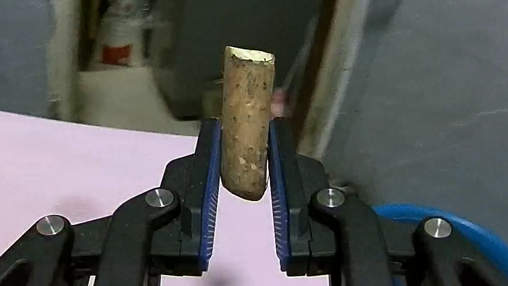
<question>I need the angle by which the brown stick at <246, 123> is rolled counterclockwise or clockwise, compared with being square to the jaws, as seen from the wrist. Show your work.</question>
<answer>Ends: upper <251, 47>; lower <240, 199>
Axis, lower to upper (right, down, forward): x=0.07, y=-1.00, z=0.00
Fingers: x=-0.04, y=-0.53, z=0.85
Result: clockwise by 5°</answer>
